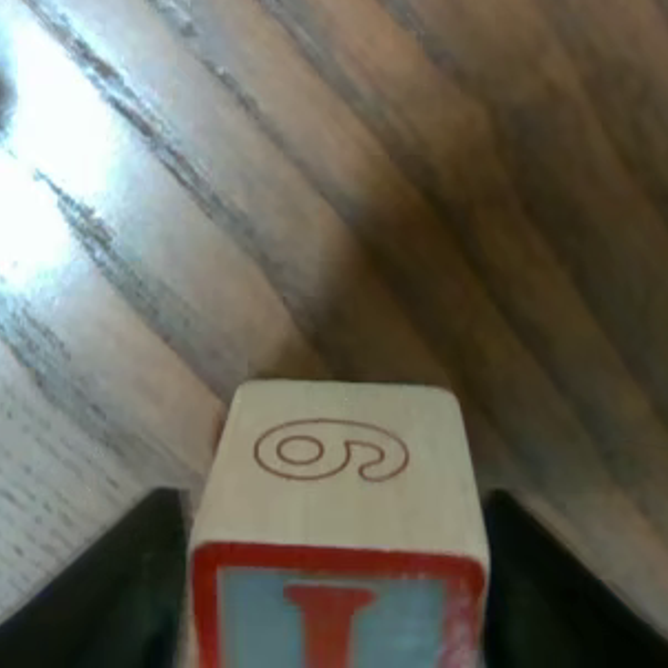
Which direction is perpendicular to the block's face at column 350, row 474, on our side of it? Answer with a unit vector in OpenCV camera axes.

x=0.04, y=-0.86, z=-0.50

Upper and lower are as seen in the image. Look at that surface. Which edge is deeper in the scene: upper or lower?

The upper edge.

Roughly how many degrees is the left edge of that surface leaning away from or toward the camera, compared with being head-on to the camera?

Toward the camera by 4°.

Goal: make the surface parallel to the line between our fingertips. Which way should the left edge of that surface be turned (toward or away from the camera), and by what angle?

Turn it away from the camera by 1°.

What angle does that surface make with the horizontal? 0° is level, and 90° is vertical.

88°.

